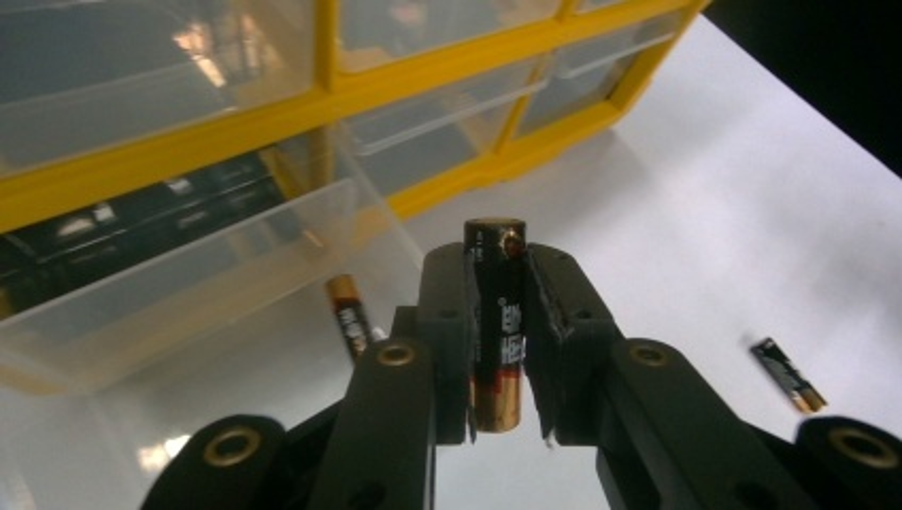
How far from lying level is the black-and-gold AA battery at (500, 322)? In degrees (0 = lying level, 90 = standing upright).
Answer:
35 degrees.
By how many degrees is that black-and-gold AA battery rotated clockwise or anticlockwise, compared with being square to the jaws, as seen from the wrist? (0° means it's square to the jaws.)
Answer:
Anticlockwise by 1 degree.
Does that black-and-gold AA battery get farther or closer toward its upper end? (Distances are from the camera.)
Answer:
Closer.
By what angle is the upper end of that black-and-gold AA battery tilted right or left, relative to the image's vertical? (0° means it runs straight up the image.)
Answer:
0 degrees.
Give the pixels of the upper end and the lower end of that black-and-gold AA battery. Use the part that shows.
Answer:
(500, 219) and (499, 430)
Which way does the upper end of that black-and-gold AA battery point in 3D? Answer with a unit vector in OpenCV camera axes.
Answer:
x=-0.01, y=-0.99, z=-0.15
